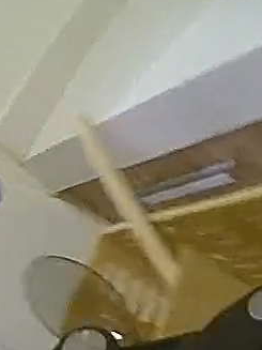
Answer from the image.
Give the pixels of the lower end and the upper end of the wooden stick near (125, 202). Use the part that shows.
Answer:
(179, 283) and (76, 118)
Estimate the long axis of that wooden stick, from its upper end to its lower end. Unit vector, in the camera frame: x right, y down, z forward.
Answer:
x=0.53, y=0.84, z=0.10
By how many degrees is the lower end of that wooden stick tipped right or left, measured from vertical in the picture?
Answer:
Right by 32 deg
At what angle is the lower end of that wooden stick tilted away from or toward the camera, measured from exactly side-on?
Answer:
Away by 7 deg
